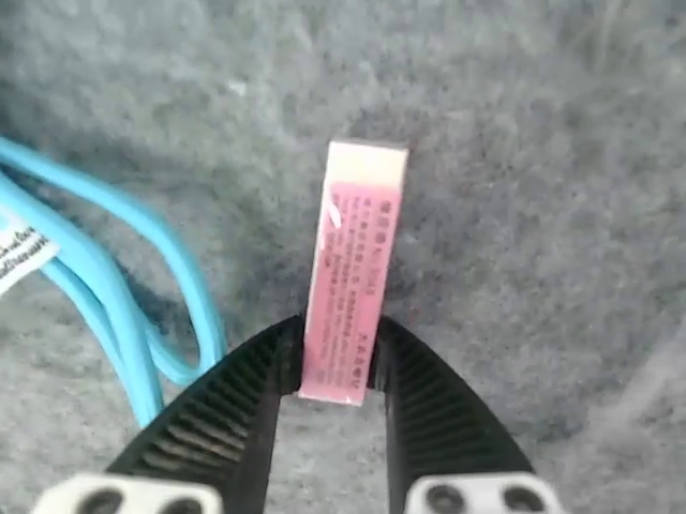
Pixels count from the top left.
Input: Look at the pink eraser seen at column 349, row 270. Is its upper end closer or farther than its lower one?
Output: closer
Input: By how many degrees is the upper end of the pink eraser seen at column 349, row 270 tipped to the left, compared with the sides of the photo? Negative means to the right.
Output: -8
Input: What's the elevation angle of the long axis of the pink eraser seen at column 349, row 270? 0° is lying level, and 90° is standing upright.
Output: 1 degree
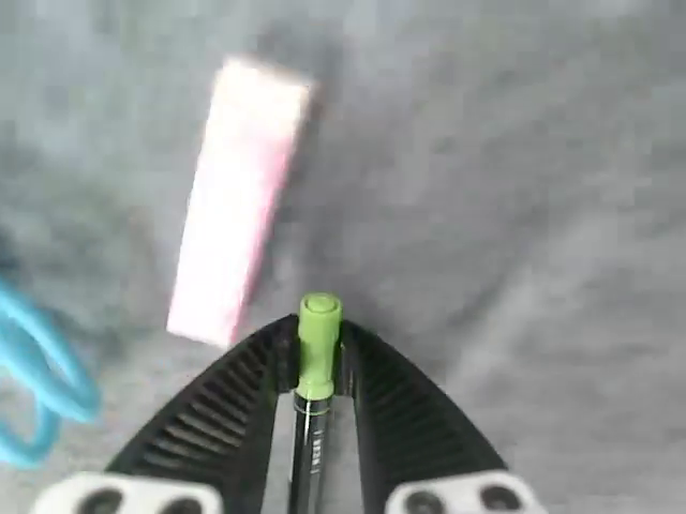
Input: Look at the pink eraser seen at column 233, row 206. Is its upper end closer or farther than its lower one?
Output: closer
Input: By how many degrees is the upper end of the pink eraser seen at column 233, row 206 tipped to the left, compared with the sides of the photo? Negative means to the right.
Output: -14
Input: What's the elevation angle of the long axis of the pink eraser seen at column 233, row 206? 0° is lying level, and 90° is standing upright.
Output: 2 degrees
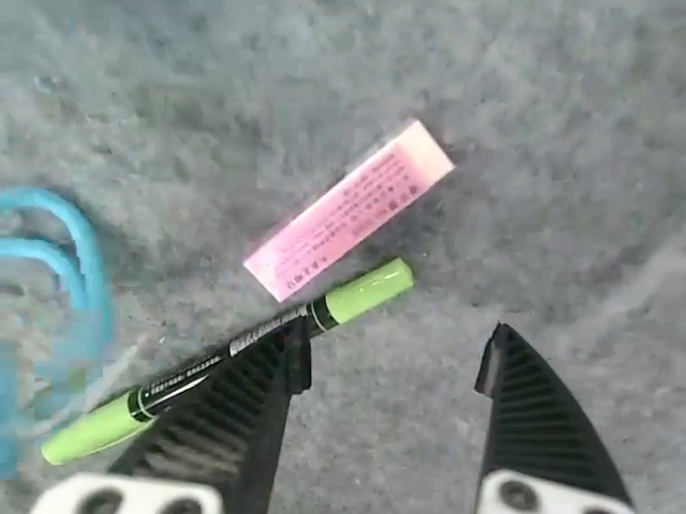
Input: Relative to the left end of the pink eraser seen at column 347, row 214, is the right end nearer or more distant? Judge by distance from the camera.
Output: nearer
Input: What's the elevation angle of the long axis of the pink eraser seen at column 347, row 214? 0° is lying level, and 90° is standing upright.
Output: 0 degrees
